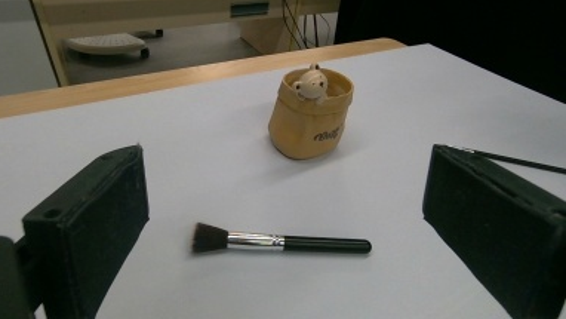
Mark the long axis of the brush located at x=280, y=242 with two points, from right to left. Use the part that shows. x=371, y=247 and x=193, y=237
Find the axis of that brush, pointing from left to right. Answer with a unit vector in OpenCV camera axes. [0.99, 0.06, 0.14]
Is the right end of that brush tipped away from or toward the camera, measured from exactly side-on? Away
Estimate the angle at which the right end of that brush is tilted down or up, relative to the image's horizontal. 3° down
